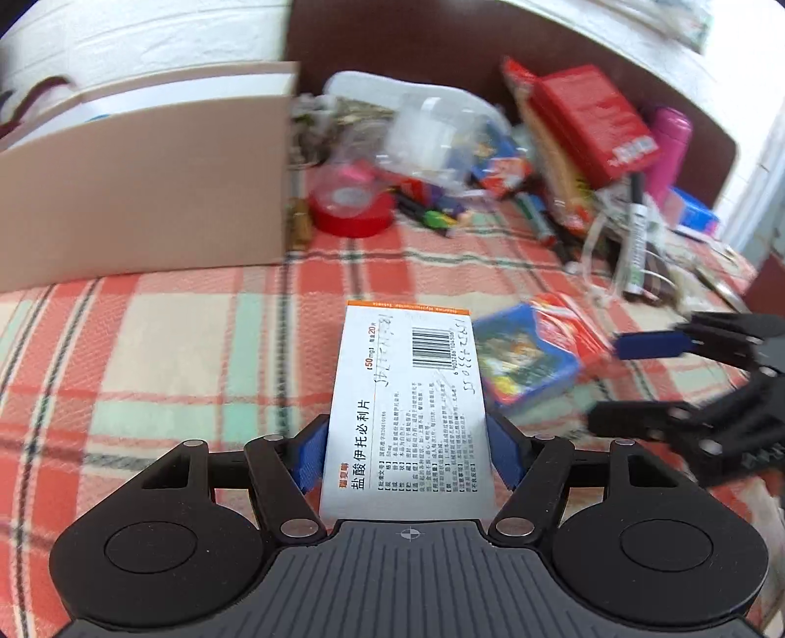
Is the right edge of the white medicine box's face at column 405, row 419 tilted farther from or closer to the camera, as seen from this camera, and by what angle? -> 8 deg farther
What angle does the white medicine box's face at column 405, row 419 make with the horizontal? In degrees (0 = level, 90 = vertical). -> 4 deg
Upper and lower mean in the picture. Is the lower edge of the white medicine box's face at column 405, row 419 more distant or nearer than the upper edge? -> Nearer
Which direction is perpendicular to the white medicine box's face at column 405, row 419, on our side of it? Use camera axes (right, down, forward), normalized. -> x=0.10, y=-0.72, z=-0.69
